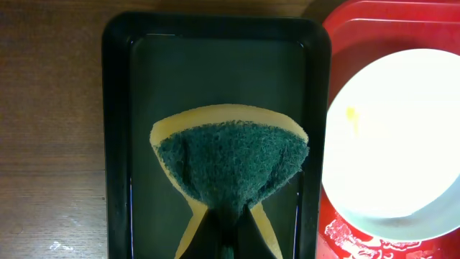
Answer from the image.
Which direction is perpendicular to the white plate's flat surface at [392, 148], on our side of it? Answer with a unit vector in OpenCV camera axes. x=0.02, y=0.12, z=-0.99
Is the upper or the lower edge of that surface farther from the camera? Lower
